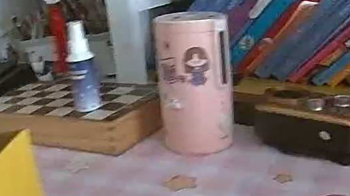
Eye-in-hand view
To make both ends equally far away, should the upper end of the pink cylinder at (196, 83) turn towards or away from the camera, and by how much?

turn it 15° away from the camera

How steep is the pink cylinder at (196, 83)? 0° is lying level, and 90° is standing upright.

88°

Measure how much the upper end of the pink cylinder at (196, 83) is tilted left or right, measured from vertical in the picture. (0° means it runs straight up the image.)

5° left

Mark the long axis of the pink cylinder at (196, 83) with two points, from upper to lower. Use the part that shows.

(189, 12) and (202, 154)

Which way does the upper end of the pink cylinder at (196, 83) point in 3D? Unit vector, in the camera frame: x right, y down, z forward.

x=-0.09, y=-0.96, z=-0.28

